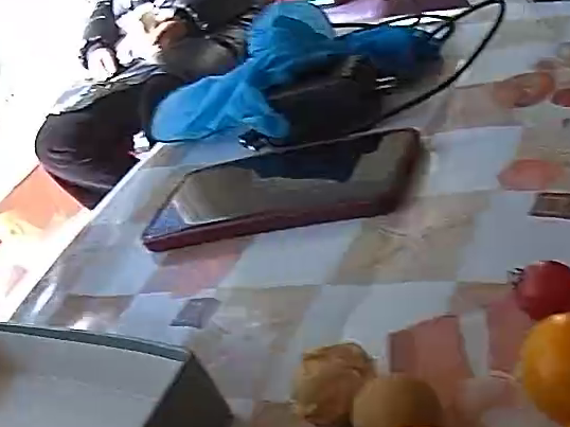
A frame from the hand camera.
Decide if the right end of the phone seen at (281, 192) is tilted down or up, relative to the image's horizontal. Up.
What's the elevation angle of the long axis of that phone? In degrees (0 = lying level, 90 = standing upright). 0 deg.
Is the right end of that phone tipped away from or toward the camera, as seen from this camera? Toward.
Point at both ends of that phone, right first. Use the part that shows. (426, 167) and (139, 228)
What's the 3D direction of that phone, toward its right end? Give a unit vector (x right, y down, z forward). x=0.87, y=-0.16, z=-0.46
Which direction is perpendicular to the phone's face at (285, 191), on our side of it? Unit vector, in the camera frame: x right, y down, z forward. x=-0.40, y=-0.78, z=-0.48
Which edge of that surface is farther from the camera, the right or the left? Left.
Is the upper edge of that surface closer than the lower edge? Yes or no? No.
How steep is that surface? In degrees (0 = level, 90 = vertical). 1 deg.
